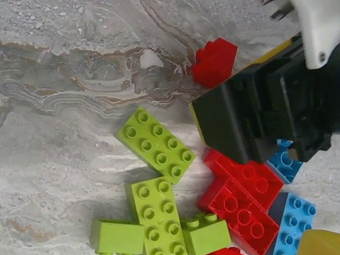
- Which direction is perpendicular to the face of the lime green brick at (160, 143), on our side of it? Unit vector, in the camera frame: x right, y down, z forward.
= [0.38, -0.17, -0.91]
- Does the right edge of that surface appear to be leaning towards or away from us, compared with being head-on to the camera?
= away
